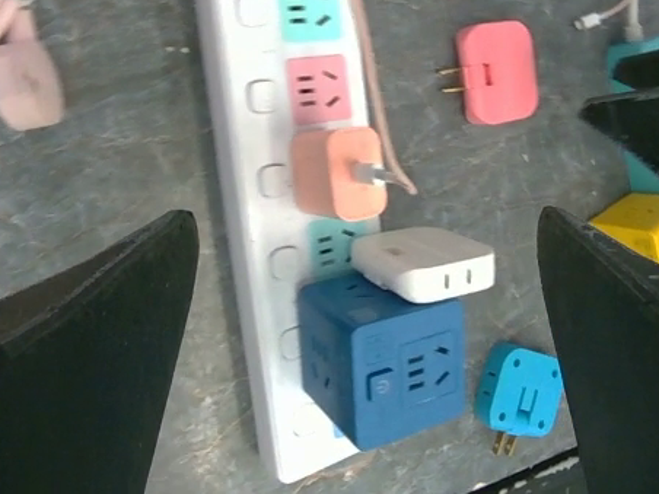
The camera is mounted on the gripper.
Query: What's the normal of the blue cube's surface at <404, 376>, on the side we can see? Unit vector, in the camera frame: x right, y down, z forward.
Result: x=0.42, y=0.24, z=-0.88
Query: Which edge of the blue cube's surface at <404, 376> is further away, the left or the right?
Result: the right edge
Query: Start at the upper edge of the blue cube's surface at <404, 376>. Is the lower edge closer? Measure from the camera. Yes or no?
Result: no
